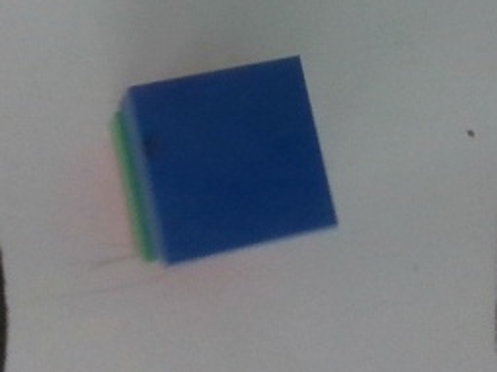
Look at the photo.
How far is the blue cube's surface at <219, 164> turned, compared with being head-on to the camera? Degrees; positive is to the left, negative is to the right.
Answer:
-9
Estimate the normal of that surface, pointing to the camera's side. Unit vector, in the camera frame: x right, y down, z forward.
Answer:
x=0.19, y=0.01, z=-0.98
